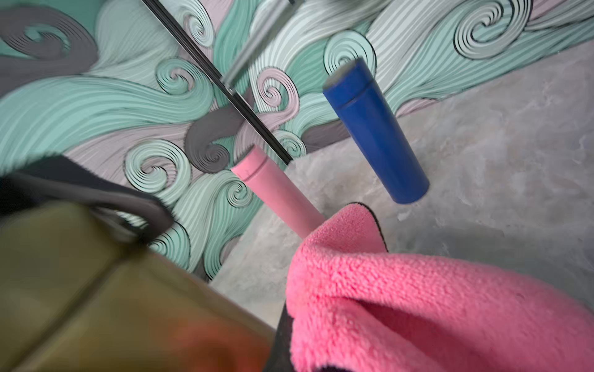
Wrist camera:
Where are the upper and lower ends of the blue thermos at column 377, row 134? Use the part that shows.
column 338, row 68 and column 416, row 201
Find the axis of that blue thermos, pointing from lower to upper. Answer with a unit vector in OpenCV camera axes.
(-0.63, -0.67, -0.39)
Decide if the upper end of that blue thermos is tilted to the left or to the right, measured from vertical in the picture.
Left
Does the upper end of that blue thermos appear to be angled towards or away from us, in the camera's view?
Towards
